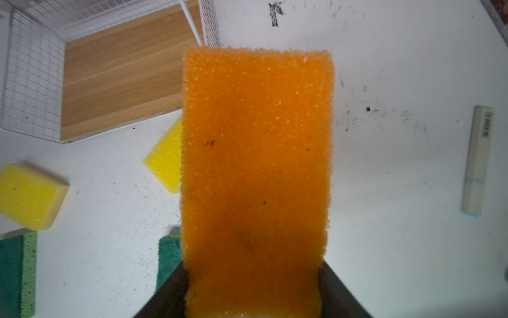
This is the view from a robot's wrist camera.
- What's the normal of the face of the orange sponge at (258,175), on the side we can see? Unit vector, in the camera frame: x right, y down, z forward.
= x=-0.02, y=0.00, z=-1.00
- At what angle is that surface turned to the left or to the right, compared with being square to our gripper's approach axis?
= 3° left.
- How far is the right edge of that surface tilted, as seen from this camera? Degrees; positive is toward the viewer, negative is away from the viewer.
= 0
